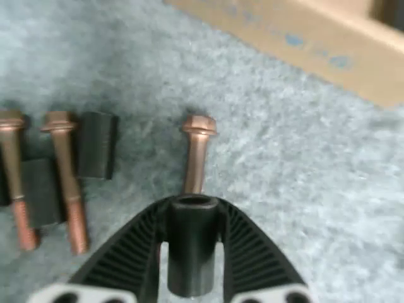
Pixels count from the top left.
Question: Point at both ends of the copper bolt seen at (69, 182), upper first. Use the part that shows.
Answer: (56, 111) and (82, 253)

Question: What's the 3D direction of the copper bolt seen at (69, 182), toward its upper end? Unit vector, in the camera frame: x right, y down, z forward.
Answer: x=-0.15, y=-0.99, z=-0.07

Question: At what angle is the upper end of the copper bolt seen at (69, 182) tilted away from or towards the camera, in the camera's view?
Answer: 6° towards the camera.

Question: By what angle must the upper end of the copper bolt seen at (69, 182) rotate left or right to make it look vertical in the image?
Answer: Turn it 11° right.

